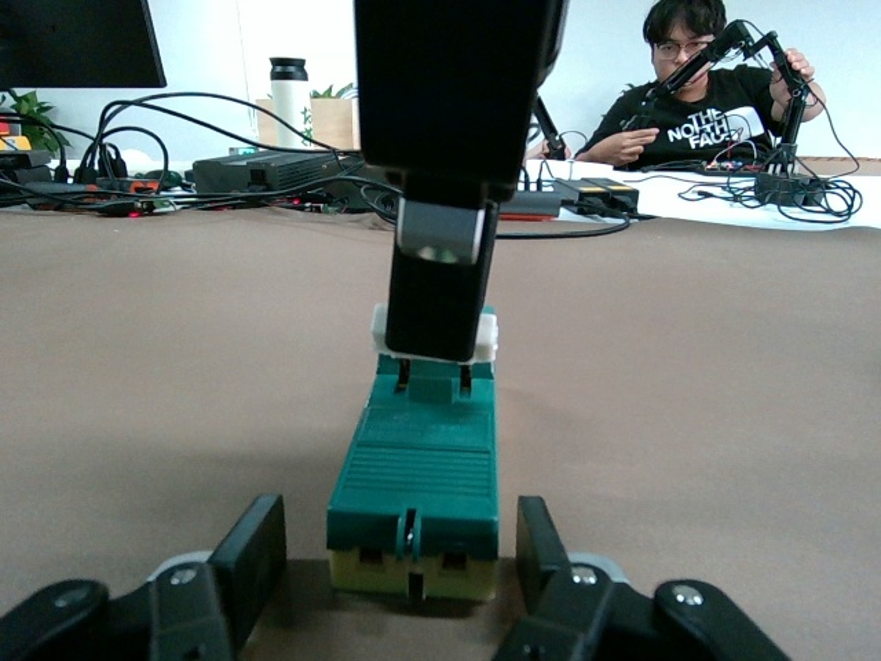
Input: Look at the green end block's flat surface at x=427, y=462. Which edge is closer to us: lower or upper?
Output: lower
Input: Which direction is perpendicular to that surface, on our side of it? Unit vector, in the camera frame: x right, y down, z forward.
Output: x=0.00, y=-0.91, z=-0.42
